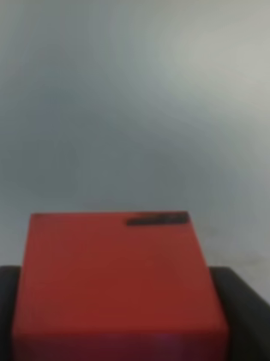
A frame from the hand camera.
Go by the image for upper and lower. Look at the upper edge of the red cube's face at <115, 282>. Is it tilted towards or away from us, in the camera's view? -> Away
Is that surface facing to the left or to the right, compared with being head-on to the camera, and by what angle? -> Right by 3 degrees
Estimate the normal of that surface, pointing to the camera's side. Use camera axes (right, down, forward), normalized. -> x=0.04, y=-0.87, z=-0.48
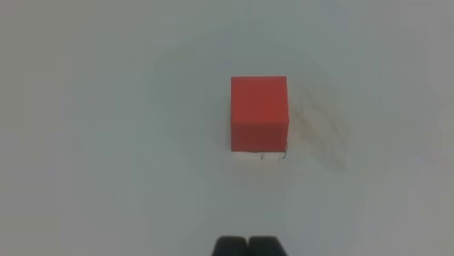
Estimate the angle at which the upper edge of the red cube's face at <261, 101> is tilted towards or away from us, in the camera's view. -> Away by 32 degrees
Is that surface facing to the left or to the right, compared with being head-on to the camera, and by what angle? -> 0 degrees
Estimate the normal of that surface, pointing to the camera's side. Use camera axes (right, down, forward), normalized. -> x=-0.05, y=-0.49, z=-0.87
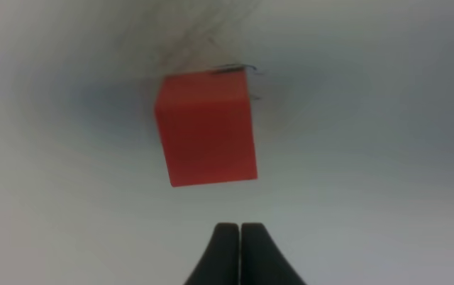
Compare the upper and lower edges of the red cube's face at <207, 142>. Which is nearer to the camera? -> Upper
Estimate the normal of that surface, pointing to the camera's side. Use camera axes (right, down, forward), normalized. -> x=0.00, y=0.48, z=-0.88
